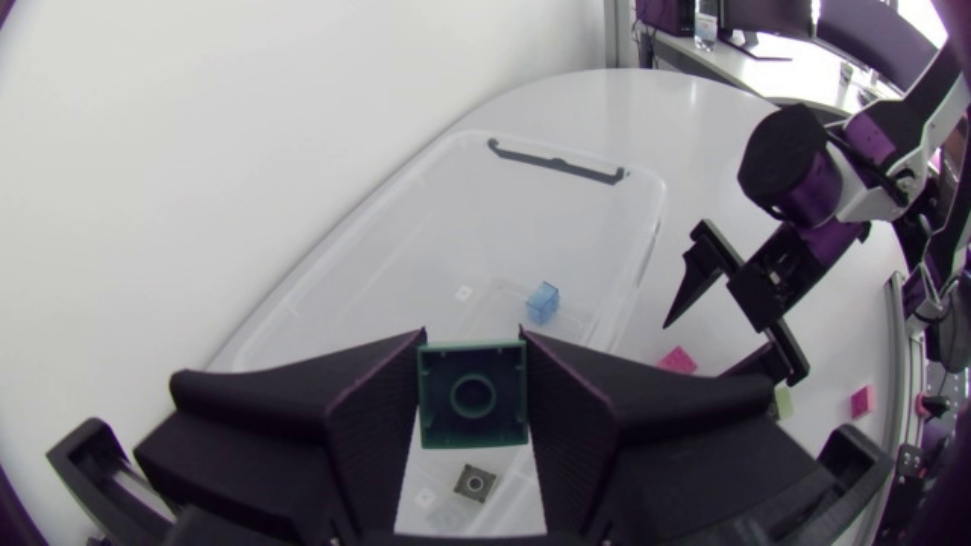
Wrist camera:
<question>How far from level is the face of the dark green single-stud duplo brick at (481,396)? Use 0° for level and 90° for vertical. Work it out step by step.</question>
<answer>Normal (right, down, forward): [0.02, -0.02, -1.00]
Up: [-0.16, -0.59, -0.79]
Result: 37 deg.</answer>
